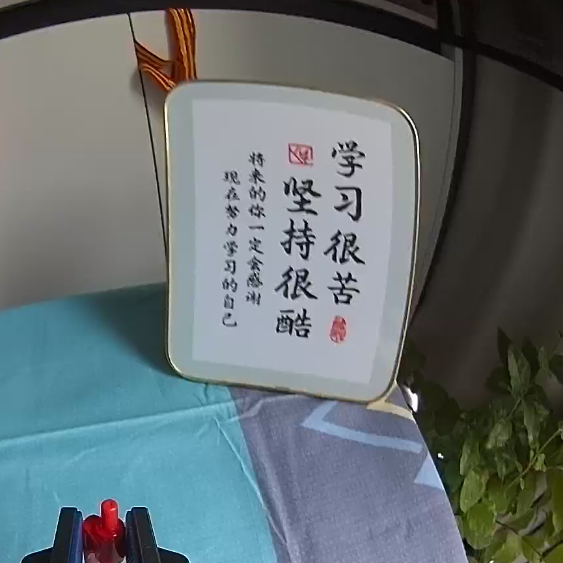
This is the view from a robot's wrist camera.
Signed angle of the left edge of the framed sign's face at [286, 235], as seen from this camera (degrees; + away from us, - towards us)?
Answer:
-5
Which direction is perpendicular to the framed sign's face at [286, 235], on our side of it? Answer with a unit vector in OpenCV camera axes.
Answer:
x=0.07, y=0.14, z=-0.99
